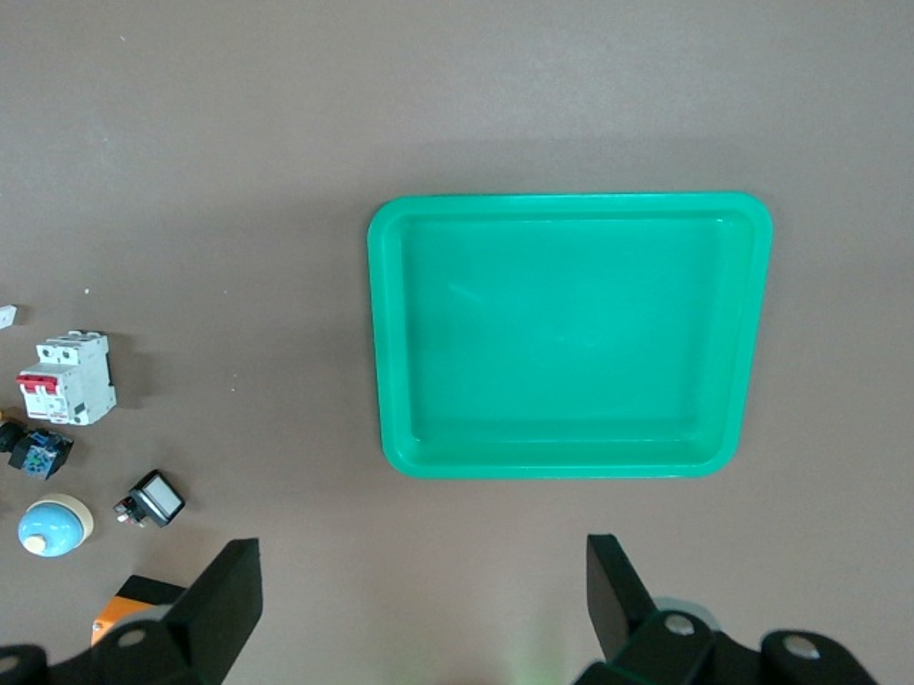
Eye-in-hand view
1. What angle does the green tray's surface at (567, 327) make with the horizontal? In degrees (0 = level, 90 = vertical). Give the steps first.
Normal (right, down, forward): (-0.04, 0.32, -0.94)
Up: (-0.04, 0.33, -0.94)
Result: 0 deg
